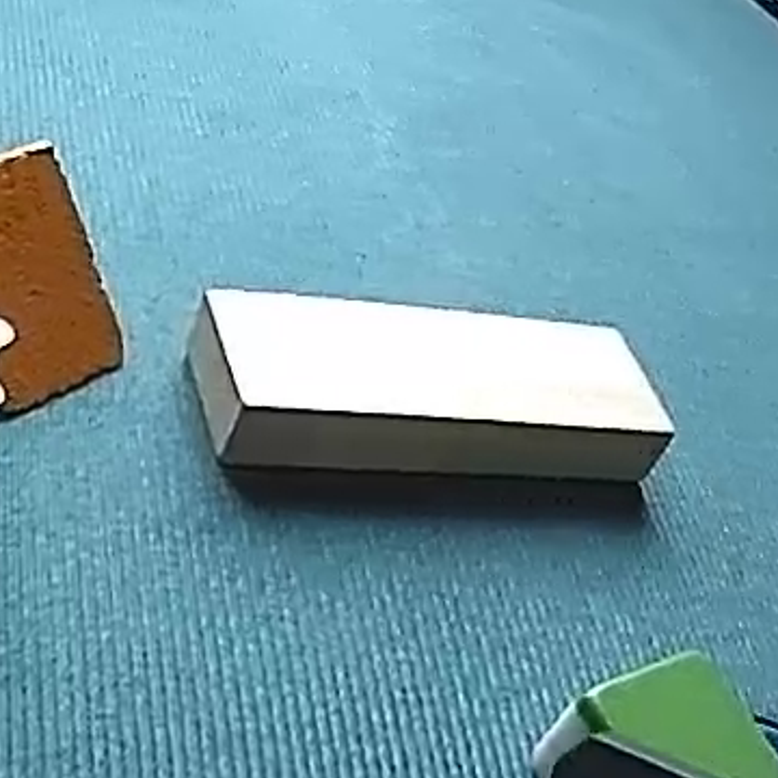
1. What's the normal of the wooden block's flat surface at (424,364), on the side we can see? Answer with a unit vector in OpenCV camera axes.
(0.36, -0.71, -0.61)
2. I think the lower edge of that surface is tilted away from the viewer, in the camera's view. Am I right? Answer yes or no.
No.
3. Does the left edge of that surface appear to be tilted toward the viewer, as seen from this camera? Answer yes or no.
Yes.
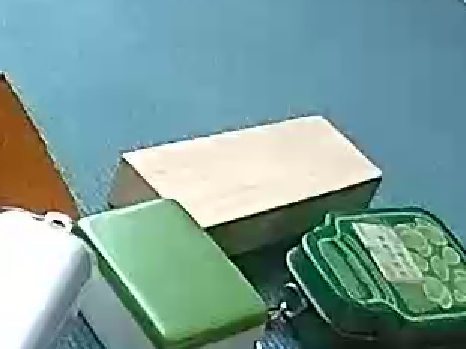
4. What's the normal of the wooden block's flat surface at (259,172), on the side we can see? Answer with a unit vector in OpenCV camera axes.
(0.37, -0.79, -0.50)
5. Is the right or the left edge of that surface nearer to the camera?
Left.
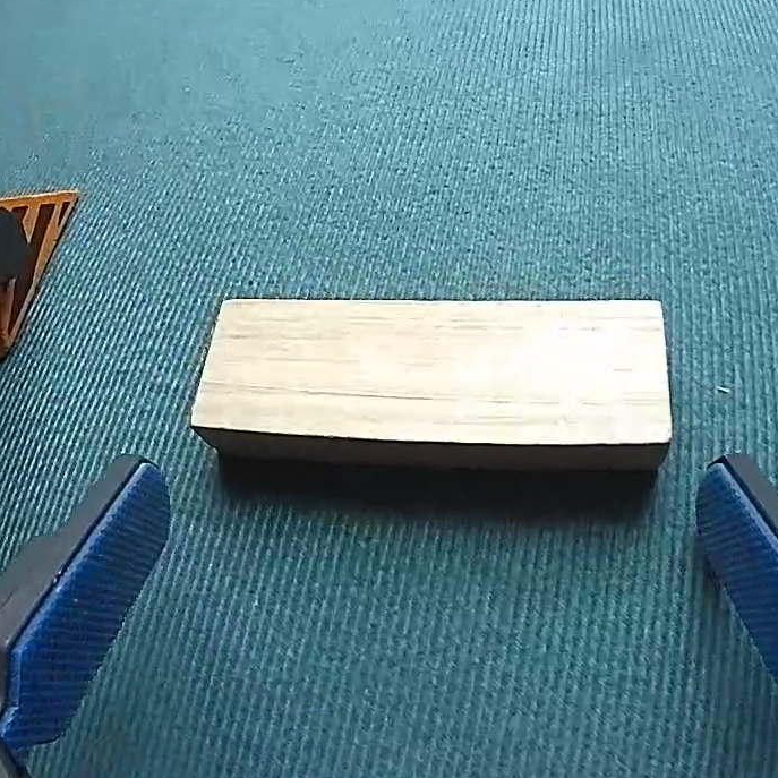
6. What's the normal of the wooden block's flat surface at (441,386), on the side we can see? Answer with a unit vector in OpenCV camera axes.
(-0.19, -0.45, -0.87)
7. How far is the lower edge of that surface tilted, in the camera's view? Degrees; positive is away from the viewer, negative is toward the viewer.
-27
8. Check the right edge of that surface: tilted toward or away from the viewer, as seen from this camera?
Toward.
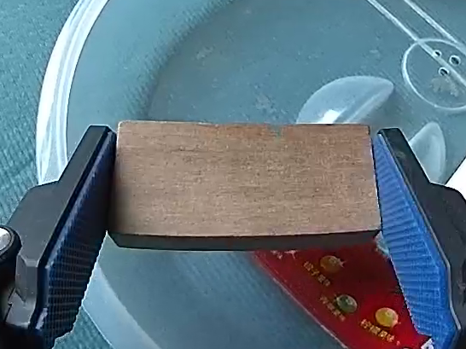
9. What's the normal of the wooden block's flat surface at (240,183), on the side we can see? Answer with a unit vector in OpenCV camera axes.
(0.04, -0.31, -0.95)
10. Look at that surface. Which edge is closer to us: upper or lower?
Lower.
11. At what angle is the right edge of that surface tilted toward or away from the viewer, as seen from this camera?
3 degrees away.
